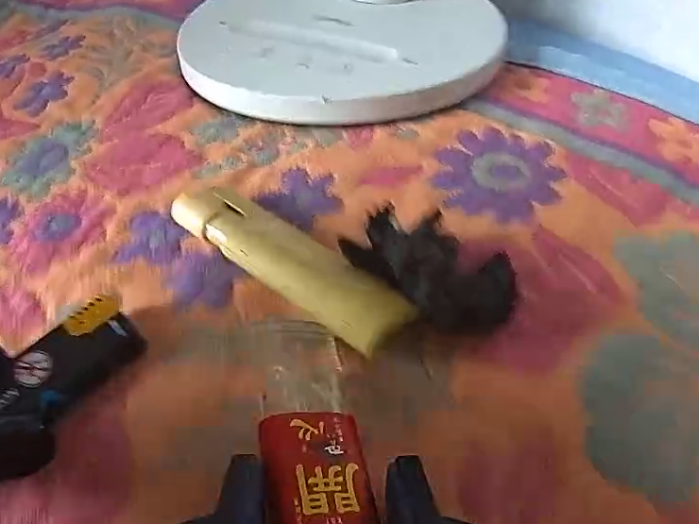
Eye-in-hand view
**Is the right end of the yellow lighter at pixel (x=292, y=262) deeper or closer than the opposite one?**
Closer.

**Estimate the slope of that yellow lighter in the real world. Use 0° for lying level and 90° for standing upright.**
1 degree.

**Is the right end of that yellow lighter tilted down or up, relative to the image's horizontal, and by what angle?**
34 degrees down.

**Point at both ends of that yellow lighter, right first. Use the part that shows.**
(x=402, y=337) and (x=181, y=189)

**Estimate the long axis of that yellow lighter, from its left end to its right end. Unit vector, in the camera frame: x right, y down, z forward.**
[0.77, 0.49, -0.42]

